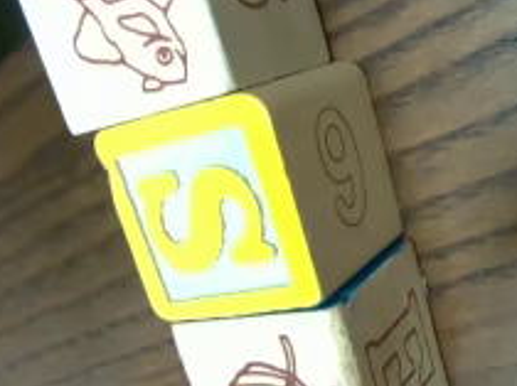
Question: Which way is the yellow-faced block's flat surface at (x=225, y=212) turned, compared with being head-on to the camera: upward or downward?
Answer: Down.

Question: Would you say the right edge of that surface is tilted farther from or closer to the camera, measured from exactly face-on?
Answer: Closer.

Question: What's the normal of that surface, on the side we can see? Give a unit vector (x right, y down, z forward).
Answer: (-0.48, 0.24, -0.84)

